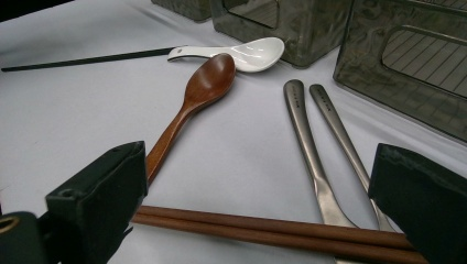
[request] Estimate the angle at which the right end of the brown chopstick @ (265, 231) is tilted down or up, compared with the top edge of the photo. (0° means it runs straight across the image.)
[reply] 8 degrees down
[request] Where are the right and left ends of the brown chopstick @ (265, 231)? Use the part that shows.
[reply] (425, 252) and (134, 213)
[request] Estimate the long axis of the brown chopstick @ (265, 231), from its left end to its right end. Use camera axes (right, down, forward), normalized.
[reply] x=0.98, y=0.05, z=-0.20
